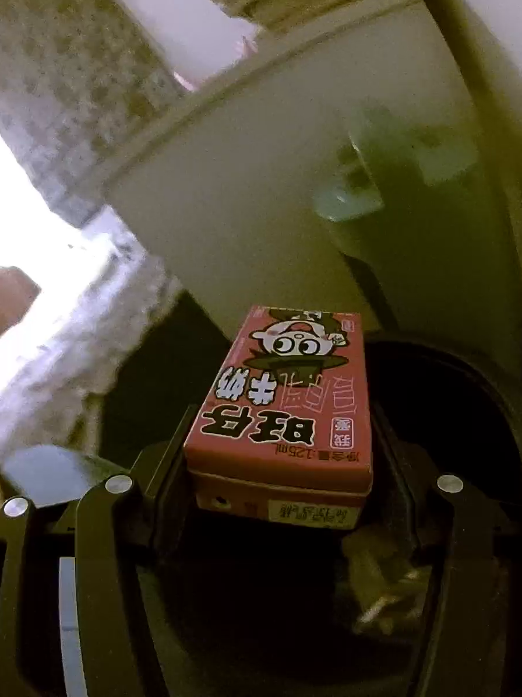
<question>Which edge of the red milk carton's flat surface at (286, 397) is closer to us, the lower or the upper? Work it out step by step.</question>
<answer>Normal (right, down, forward): (-0.05, -0.84, -0.54)
Result: Lower</answer>
